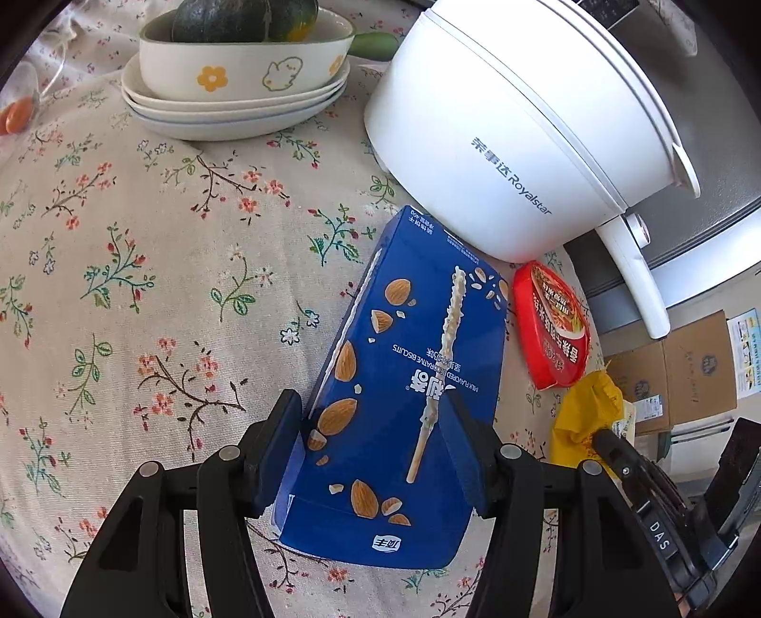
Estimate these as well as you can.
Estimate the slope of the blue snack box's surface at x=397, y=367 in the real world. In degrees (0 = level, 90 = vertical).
2 degrees
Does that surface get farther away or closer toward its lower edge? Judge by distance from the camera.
Closer
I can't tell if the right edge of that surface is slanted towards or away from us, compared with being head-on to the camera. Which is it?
Away
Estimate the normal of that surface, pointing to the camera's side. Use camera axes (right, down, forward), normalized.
[0.46, -0.32, -0.83]
